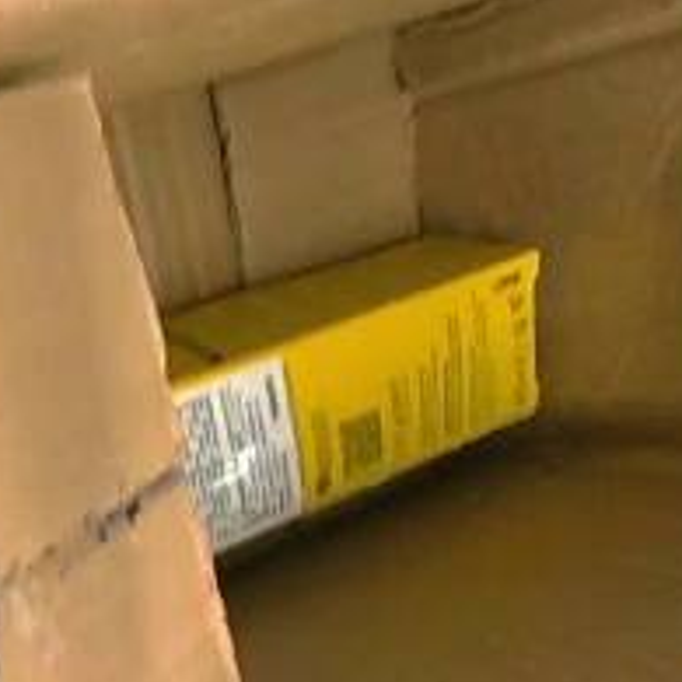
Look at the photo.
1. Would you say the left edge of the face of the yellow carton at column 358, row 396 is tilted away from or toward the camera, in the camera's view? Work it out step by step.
Normal (right, down, forward): (0.62, 0.17, -0.77)
Result: Toward the camera.
